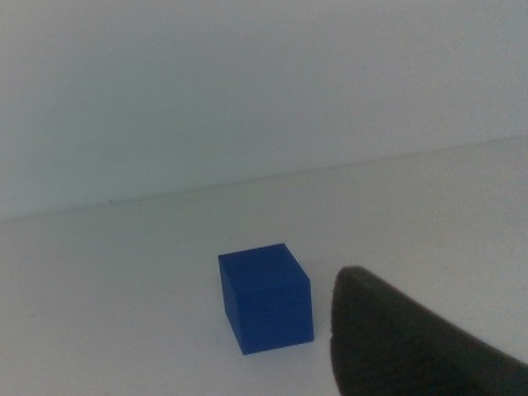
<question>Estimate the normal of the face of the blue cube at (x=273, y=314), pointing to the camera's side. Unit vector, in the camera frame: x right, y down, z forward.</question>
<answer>[0.28, 0.46, -0.85]</answer>
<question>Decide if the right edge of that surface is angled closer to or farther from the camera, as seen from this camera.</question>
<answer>farther from the camera</answer>
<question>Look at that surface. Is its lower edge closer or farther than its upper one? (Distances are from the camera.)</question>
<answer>farther</answer>
